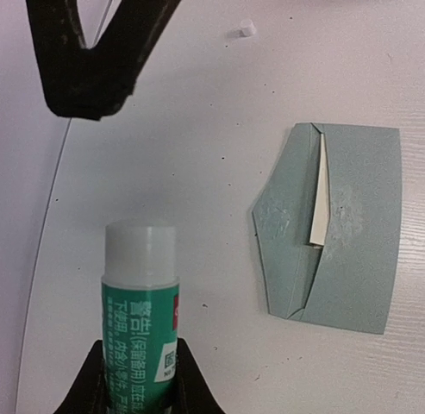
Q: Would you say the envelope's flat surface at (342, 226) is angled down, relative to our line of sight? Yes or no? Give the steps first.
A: Normal (right, down, forward): (-0.37, -0.21, -0.90)
Result: No
